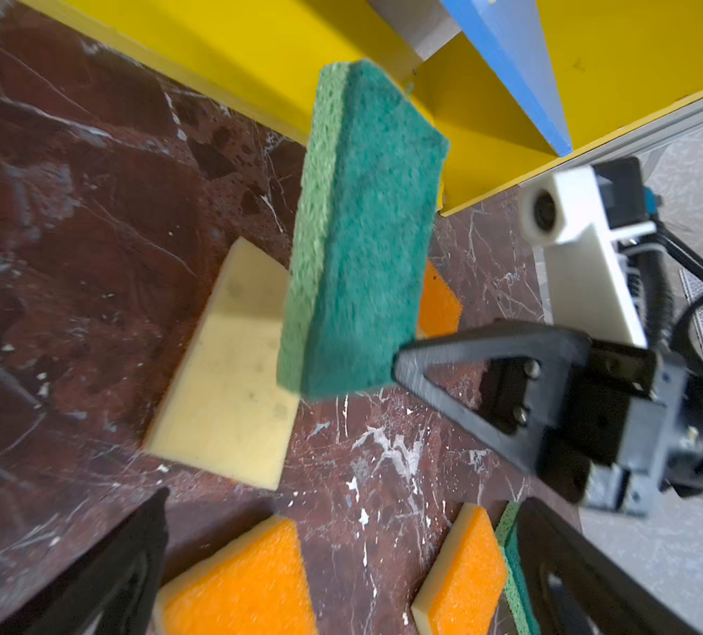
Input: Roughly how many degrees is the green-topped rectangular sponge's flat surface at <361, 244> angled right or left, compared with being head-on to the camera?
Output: 49° right
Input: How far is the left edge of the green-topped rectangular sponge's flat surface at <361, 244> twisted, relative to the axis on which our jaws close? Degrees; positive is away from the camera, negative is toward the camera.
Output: -45
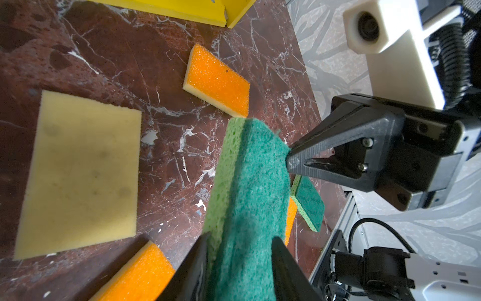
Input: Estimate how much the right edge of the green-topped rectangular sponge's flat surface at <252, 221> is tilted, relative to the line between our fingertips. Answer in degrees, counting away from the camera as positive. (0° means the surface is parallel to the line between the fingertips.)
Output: 43
